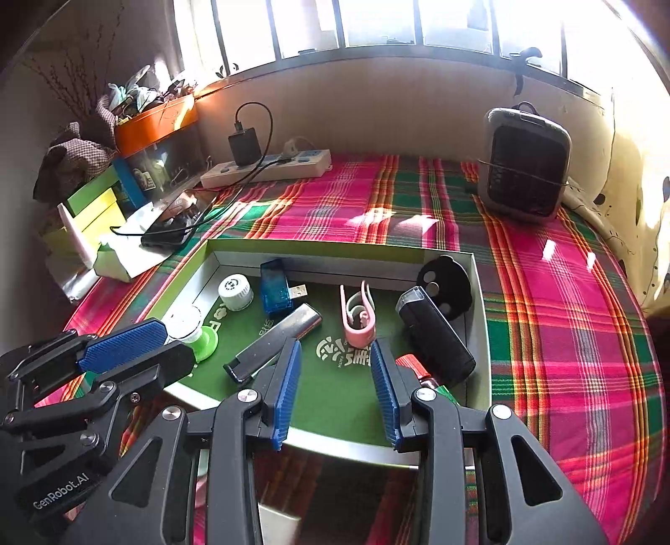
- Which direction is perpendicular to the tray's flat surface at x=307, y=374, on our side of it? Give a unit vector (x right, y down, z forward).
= [-0.12, -0.71, -0.69]
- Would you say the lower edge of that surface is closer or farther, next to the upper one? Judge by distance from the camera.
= closer
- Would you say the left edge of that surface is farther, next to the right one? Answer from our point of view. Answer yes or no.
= yes
